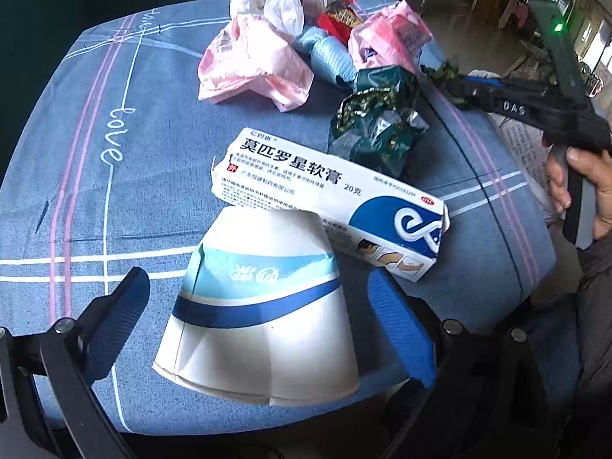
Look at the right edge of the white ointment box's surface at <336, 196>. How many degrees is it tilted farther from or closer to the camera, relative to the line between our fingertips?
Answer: 1 degree closer.
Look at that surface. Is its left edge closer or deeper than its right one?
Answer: Closer.
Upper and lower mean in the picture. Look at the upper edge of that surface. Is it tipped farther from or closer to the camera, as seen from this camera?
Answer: Farther.
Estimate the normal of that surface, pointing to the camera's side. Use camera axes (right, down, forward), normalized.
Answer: (0.15, -0.37, -0.92)
